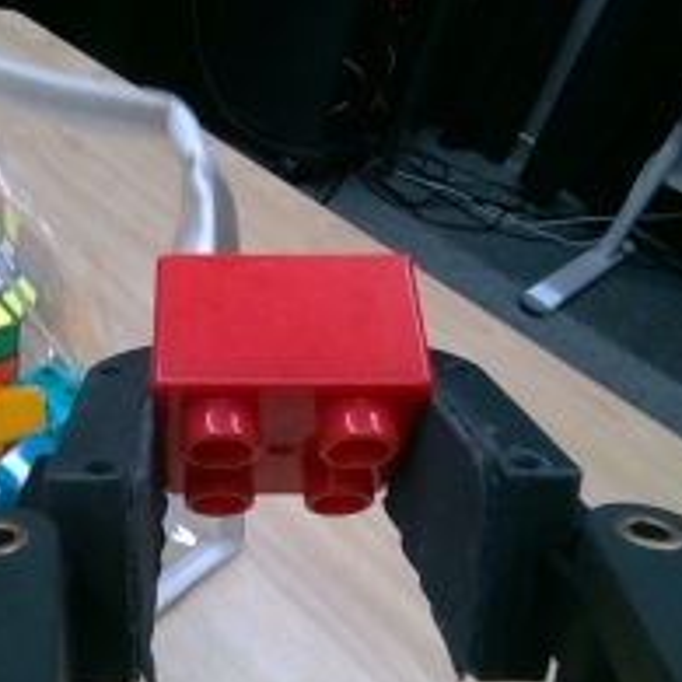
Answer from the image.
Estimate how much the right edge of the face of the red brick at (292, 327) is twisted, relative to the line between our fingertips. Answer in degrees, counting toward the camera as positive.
-4
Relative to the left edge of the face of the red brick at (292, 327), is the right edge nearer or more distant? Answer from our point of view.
More distant
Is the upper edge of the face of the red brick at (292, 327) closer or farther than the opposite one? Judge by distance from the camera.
Farther
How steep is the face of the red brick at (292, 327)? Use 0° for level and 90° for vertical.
15°
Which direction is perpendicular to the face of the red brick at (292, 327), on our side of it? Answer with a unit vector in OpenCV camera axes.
x=0.20, y=-0.57, z=-0.79
